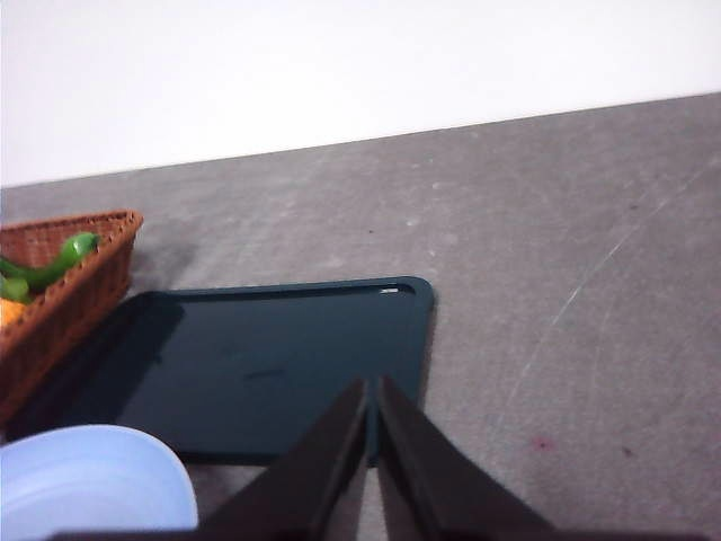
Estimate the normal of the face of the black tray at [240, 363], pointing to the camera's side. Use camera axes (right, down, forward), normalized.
[-0.21, -0.83, -0.52]
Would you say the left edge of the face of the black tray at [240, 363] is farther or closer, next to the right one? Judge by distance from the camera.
Farther.
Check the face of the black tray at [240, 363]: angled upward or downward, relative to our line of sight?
Up.
